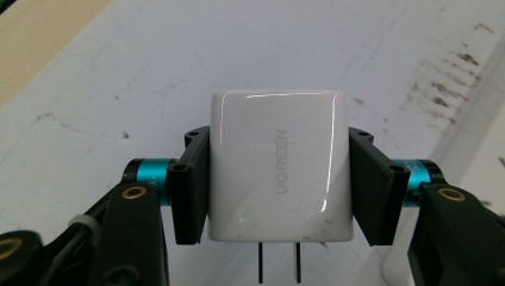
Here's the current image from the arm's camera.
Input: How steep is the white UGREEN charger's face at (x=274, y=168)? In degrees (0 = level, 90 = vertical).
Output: 5°.
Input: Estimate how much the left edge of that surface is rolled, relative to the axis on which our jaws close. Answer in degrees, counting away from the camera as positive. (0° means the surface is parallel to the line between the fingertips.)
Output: 3
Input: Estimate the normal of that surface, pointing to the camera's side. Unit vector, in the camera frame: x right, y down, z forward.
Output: [-0.05, -0.17, -0.98]
